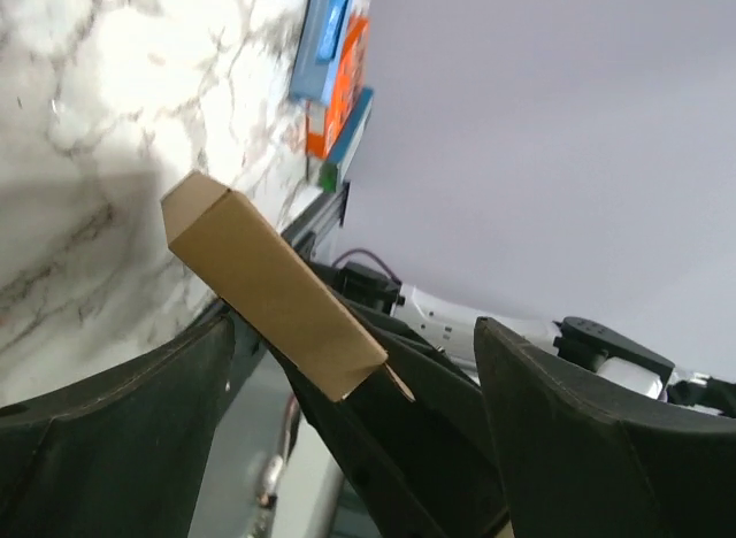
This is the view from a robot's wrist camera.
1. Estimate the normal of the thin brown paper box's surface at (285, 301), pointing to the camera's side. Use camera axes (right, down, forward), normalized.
[0.33, 0.31, -0.89]
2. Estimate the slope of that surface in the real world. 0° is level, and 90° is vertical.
62 degrees.
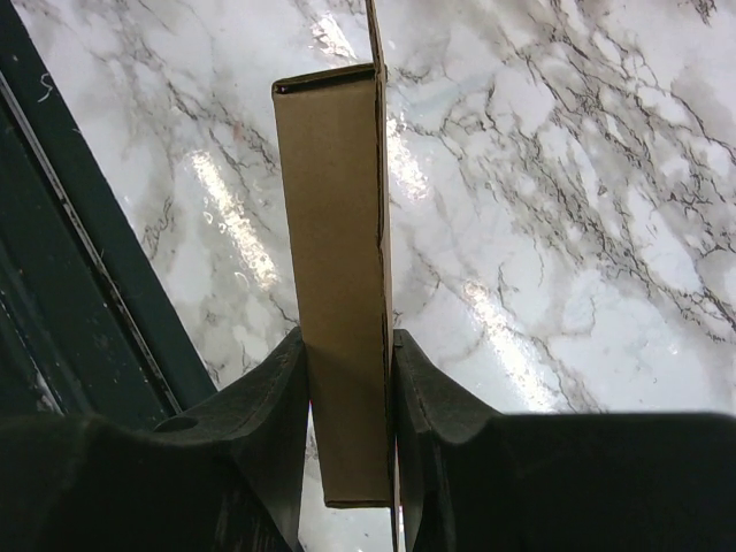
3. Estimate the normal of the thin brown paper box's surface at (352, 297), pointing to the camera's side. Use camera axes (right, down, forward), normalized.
[-0.10, 0.35, -0.93]
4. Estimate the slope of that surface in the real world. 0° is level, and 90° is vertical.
19 degrees.
